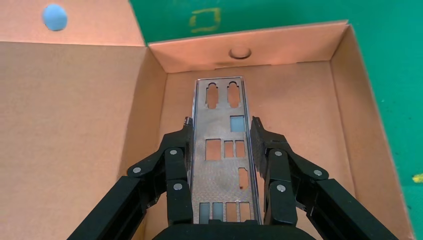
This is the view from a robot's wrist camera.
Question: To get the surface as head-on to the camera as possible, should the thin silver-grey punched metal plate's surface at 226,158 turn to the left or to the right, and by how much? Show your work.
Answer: Normal (right, down, forward): x=-0.06, y=-0.60, z=-0.80
Result: 0 deg

